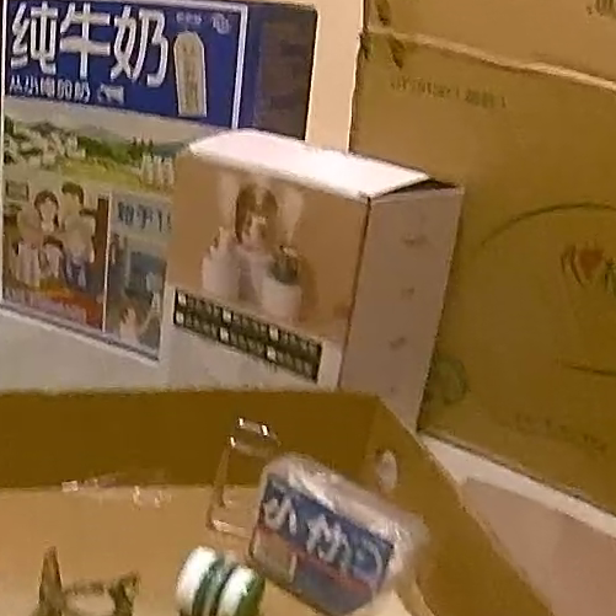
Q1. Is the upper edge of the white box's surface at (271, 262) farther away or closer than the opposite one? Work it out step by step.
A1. Normal (right, down, forward): (-0.53, 0.18, -0.83)
Result: closer

